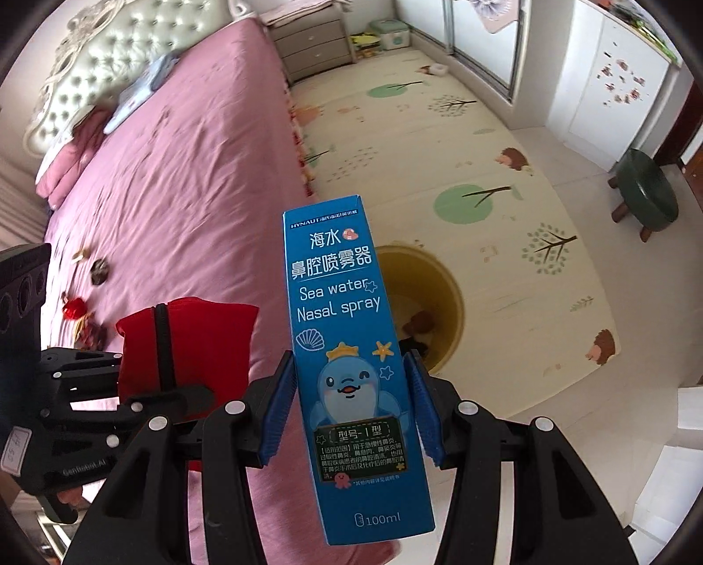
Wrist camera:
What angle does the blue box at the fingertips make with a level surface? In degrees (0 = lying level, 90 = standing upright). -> 9 degrees
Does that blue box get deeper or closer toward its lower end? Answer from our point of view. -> closer
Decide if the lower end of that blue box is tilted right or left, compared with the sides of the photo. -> right
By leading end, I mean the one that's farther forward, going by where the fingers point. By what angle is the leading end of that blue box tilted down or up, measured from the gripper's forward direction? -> up by 47 degrees
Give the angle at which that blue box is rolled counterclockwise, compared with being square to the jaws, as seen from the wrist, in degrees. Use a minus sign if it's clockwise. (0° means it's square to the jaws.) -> 13
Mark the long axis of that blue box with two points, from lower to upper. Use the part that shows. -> [380, 542] and [320, 200]
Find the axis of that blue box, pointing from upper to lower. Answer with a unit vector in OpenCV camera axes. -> x=0.17, y=0.86, z=-0.48
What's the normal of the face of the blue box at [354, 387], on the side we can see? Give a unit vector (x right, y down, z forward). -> x=-0.13, y=-0.46, z=-0.88
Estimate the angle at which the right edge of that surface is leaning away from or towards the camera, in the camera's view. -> towards the camera by 7 degrees
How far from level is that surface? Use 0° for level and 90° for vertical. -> 11 degrees
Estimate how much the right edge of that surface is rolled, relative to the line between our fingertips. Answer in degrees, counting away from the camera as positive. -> -8
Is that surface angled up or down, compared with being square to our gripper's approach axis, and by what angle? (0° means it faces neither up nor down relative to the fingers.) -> up by 41 degrees
